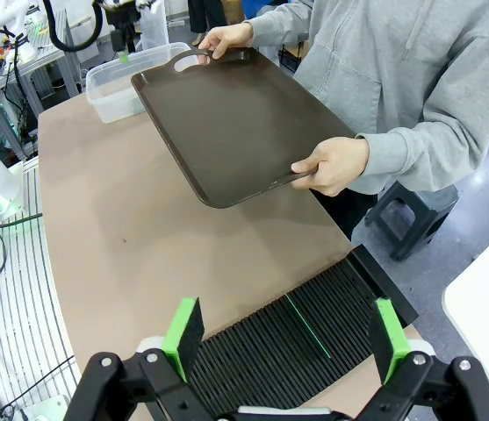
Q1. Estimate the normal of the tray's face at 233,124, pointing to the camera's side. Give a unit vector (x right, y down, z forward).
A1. [0.07, -0.55, -0.83]

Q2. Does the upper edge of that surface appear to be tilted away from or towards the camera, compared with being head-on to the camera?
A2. away from the camera

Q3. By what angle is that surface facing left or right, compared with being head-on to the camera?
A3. right by 5°

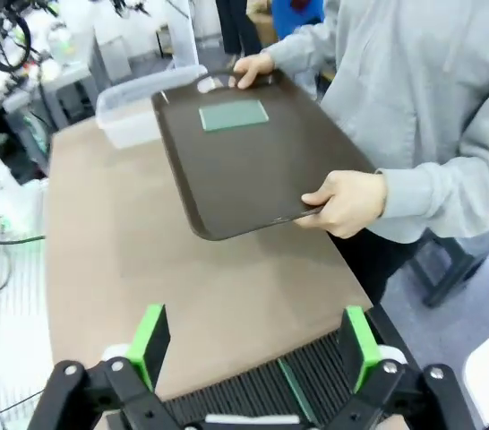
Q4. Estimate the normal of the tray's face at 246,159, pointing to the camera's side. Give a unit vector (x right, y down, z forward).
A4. [-0.01, -0.60, -0.80]

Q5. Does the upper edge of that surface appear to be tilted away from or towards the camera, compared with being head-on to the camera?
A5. away from the camera

